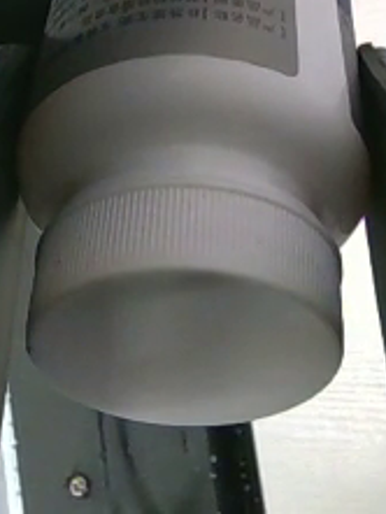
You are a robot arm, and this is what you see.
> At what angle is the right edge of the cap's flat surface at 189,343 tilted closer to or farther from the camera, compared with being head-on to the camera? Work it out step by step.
Normal (right, down, forward): [-0.01, 0.81, -0.59]
Result: 1° closer to the camera
